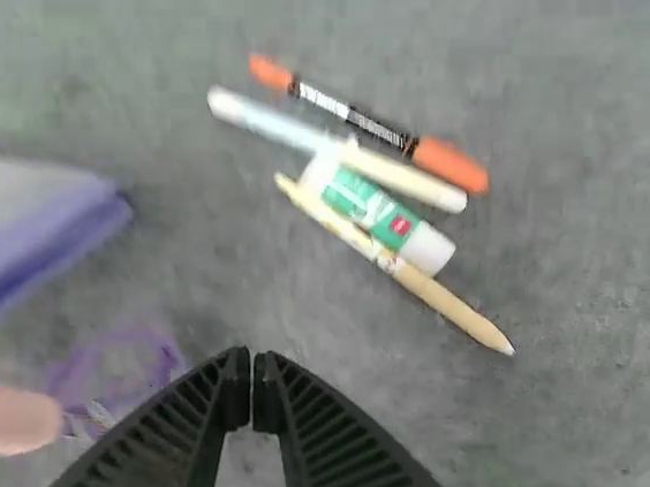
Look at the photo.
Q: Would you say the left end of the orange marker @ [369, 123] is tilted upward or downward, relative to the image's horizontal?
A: upward
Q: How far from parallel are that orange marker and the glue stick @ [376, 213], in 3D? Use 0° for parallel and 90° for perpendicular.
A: 7°
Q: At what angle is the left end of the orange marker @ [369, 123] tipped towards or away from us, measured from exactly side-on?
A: away from us by 8°
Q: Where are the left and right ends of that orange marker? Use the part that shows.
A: [247, 62] and [491, 184]
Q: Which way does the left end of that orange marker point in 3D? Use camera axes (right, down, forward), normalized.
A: [-0.87, -0.47, 0.10]
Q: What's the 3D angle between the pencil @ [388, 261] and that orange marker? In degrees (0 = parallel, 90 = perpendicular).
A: 8°
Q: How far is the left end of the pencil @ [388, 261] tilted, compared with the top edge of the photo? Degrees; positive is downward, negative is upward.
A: -36
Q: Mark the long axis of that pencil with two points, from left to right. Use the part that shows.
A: [273, 177] and [513, 353]
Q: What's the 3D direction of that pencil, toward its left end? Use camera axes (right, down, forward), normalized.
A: [-0.80, -0.59, 0.09]
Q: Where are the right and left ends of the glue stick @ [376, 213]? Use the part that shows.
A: [447, 262] and [308, 166]
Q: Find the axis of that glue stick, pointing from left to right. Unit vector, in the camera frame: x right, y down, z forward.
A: [0.81, 0.58, -0.10]
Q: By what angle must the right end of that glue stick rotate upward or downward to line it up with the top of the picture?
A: turn it upward by 35°
